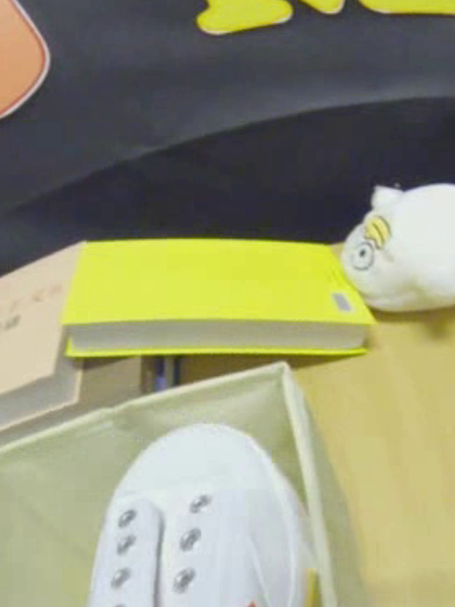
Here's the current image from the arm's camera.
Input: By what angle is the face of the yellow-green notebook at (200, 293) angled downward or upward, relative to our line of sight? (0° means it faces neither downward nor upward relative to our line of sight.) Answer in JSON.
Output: {"direction": "up", "degrees": 57}
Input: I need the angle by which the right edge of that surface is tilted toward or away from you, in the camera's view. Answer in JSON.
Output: {"direction": "away", "degrees": 4}
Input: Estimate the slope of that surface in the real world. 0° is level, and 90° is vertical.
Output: 25 deg.
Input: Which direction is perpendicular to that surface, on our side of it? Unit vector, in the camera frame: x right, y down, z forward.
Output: (0.08, -0.82, -0.56)
